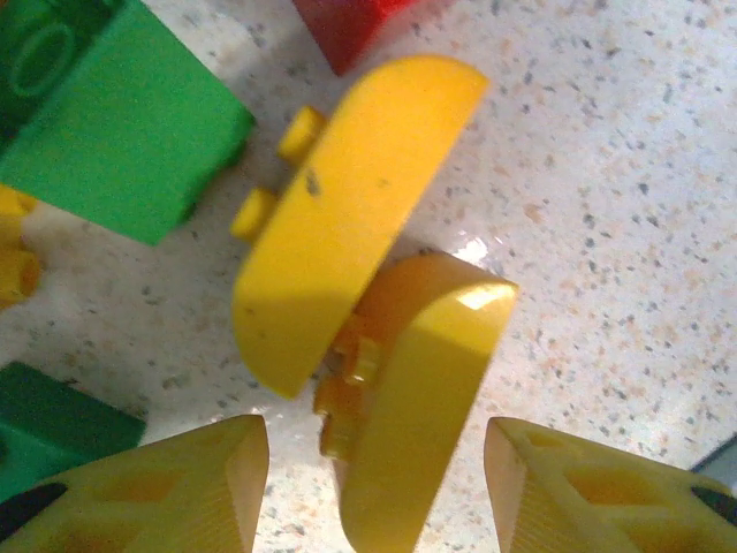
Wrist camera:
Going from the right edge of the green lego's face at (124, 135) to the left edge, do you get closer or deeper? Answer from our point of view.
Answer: Closer.
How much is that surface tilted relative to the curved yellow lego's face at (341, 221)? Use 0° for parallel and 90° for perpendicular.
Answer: 39°.
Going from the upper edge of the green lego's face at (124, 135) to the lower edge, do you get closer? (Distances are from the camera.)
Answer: No.
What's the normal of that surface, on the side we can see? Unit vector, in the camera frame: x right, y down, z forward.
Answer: [0.67, 0.54, -0.52]
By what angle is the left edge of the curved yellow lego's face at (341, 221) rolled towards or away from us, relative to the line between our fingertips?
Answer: Towards us by 16°.
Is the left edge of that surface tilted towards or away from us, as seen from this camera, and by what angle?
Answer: Towards us by 11°.
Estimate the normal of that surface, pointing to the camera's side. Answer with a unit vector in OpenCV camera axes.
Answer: [0.25, 0.23, -0.94]
